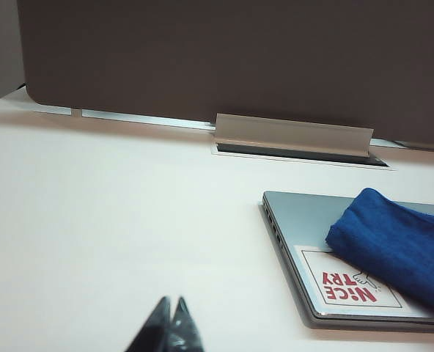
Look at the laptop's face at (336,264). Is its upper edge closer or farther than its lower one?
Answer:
farther
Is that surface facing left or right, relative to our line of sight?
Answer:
right
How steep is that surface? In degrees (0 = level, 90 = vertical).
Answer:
0°
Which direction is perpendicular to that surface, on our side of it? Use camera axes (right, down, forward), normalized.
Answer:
x=0.14, y=-0.89, z=-0.44
